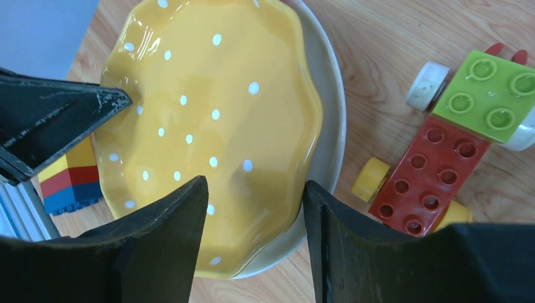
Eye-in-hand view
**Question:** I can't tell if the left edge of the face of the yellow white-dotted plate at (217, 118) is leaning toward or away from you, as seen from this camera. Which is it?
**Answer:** away

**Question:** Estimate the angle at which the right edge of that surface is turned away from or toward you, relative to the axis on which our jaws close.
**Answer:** toward by 31°

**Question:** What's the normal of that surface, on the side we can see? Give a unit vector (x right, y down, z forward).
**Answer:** x=-0.52, y=0.00, z=-0.85

